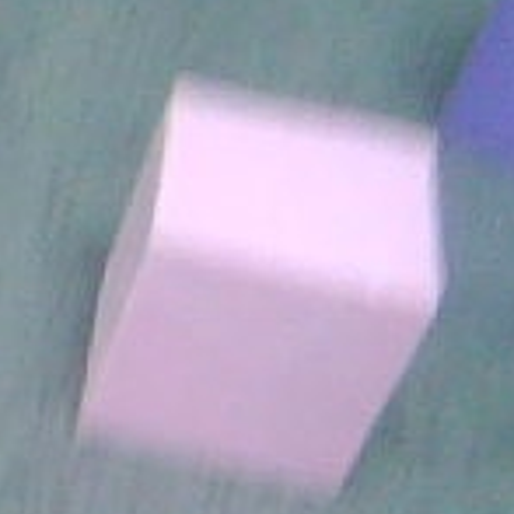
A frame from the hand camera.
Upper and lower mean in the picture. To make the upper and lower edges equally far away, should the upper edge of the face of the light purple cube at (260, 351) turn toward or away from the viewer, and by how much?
Turn it away from the viewer by 37 degrees
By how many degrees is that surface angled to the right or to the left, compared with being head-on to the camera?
To the left by 3 degrees
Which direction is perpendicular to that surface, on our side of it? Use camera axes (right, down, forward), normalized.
(-0.03, 0.56, -0.82)
